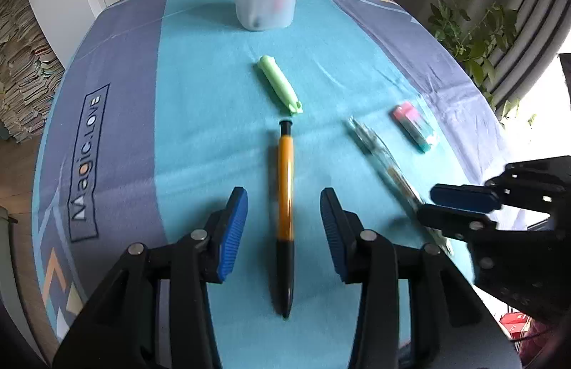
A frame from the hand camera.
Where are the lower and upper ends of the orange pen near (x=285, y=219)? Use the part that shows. (x=285, y=317) and (x=285, y=119)
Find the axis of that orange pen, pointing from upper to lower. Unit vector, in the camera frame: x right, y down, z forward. (0.00, 0.97, -0.25)
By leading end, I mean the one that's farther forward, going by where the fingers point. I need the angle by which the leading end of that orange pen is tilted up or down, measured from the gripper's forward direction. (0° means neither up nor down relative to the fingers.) Up by 48°.
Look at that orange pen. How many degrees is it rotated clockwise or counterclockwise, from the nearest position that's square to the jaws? 0°.
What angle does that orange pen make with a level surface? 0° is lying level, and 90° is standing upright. 3°.
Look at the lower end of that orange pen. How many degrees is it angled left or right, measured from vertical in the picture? 0°.
